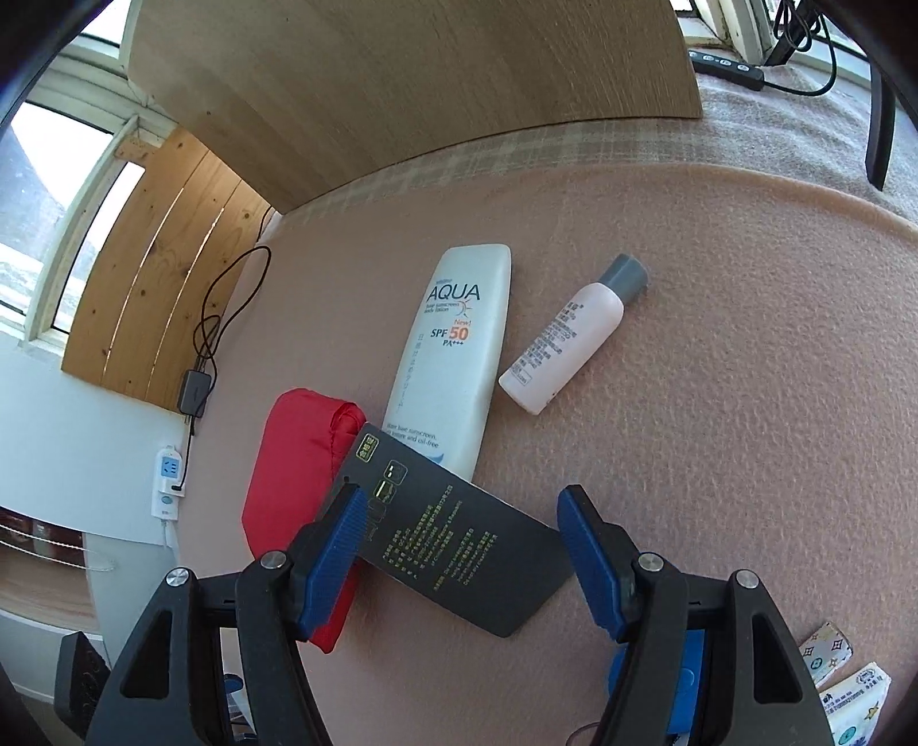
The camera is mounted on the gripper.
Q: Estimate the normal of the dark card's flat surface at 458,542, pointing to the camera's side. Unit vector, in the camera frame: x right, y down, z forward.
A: [-0.18, -0.22, -0.96]
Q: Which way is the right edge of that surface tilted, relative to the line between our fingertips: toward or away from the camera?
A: toward
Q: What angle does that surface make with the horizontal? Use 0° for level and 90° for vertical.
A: 24 deg
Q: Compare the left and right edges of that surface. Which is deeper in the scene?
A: left
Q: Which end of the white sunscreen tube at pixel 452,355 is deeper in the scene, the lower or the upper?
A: upper
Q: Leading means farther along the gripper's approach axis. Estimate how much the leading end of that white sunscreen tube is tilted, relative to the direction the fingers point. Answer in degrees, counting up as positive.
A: 61
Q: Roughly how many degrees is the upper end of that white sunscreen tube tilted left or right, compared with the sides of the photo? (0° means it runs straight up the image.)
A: 13 deg right
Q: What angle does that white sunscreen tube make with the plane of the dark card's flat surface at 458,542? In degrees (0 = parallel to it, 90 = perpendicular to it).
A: 7 deg
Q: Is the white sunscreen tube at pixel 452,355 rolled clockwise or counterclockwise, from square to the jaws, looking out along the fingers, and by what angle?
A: 13 deg clockwise
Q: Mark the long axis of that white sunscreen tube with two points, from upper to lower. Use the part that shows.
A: 480,239 and 425,472
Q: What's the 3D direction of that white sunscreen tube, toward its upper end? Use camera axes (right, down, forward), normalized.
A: [0.21, -0.93, 0.30]
